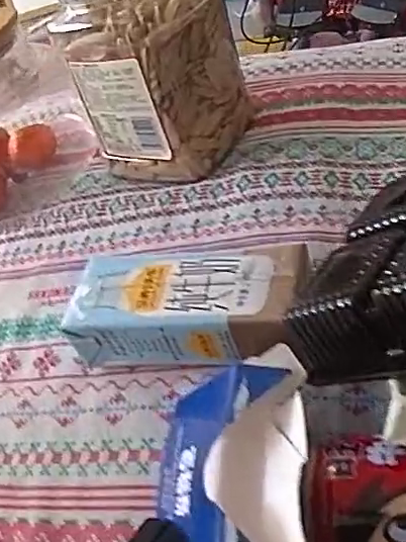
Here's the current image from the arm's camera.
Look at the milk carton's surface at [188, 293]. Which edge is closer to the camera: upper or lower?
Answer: Lower
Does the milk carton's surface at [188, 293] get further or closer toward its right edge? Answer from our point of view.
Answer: Closer
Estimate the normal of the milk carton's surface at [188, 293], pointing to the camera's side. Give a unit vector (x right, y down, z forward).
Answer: (-0.32, -0.64, -0.70)
